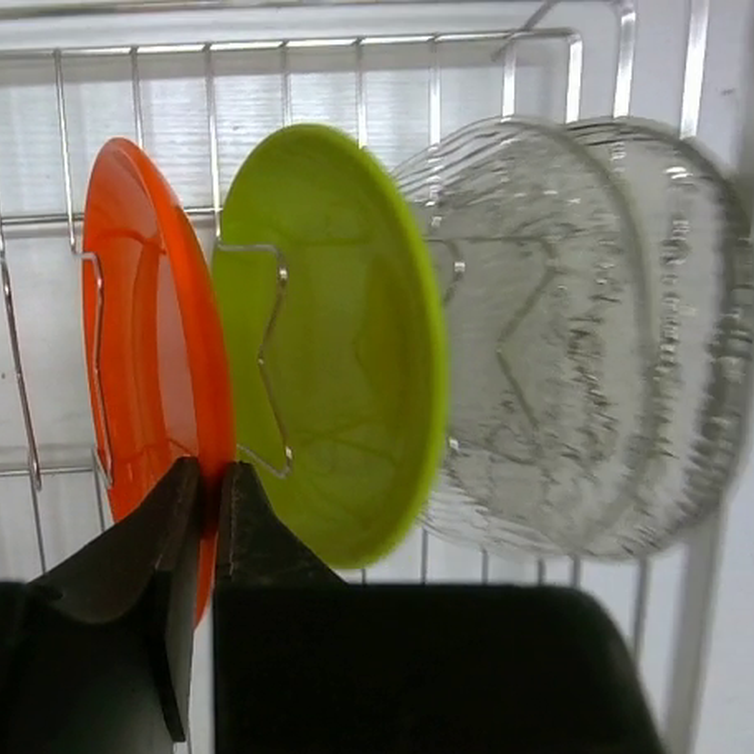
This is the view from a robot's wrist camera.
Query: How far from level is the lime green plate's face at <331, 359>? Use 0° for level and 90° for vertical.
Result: 66°
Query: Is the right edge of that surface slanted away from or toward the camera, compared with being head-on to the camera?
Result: toward
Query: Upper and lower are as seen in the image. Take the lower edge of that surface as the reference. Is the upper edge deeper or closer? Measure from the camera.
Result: closer
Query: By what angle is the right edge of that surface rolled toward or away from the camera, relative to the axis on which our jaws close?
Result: toward by 63°
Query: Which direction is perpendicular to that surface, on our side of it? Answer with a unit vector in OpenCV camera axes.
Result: [-0.78, 0.10, -0.61]
